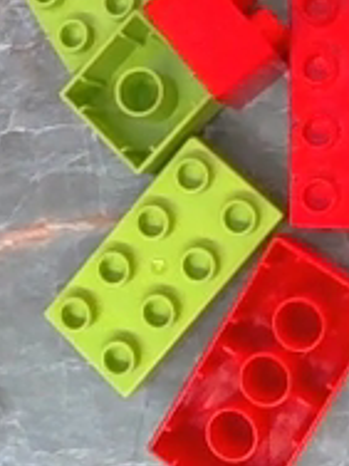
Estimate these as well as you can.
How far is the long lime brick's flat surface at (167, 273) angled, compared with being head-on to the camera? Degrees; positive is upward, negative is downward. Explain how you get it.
Normal (right, down, forward): x=-0.26, y=0.02, z=-0.96
Result: -4
